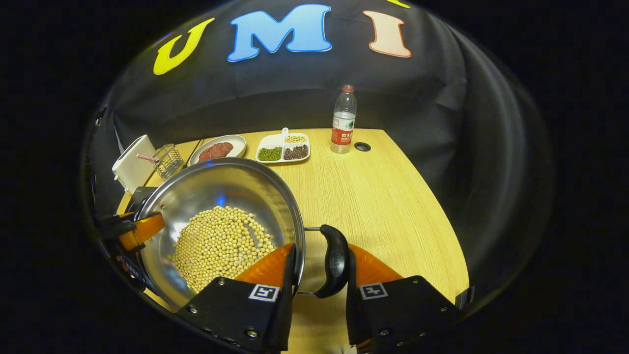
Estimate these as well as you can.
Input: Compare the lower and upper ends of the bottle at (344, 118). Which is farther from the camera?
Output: lower
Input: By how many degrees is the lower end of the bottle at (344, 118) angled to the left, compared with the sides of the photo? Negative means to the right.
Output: 7
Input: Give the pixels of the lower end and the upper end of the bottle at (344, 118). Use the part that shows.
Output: (339, 153) and (347, 84)
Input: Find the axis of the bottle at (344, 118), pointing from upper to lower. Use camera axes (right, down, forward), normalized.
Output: x=-0.04, y=0.82, z=0.56
